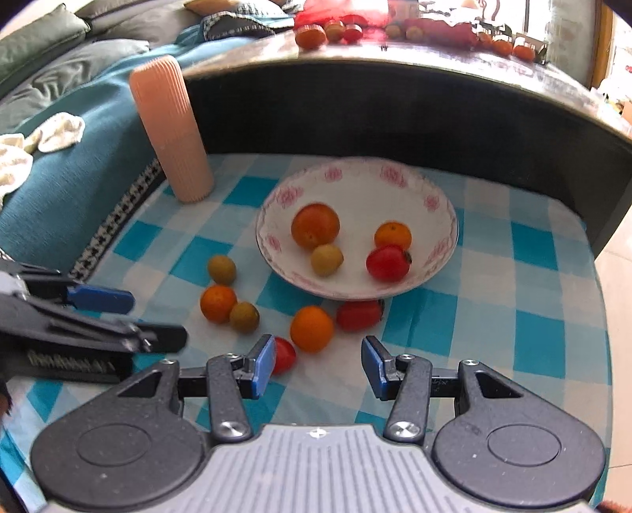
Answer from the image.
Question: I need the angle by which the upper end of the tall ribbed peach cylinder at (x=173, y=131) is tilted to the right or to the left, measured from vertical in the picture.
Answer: to the left by 21 degrees

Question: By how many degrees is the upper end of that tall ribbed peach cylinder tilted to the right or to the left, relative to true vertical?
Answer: to the right by 3 degrees

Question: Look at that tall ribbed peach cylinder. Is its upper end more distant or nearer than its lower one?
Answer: nearer

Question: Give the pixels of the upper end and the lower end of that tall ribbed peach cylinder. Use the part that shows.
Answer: (x=149, y=61) and (x=201, y=200)

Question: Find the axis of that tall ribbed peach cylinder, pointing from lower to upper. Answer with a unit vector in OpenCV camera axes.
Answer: x=-0.07, y=-0.62, z=-0.78

